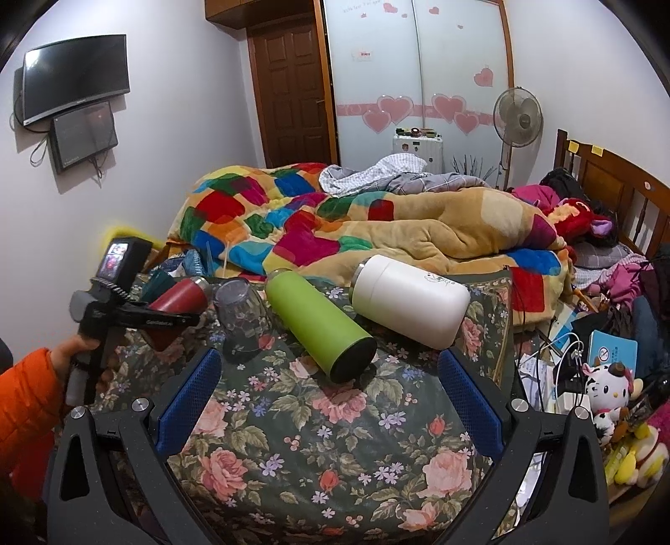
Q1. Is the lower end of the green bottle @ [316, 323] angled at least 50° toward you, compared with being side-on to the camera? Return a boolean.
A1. false

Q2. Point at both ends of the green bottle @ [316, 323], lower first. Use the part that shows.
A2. [362, 373] and [271, 272]

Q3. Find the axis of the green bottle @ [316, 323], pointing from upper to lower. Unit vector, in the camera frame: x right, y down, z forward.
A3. (0.58, 0.47, -0.66)

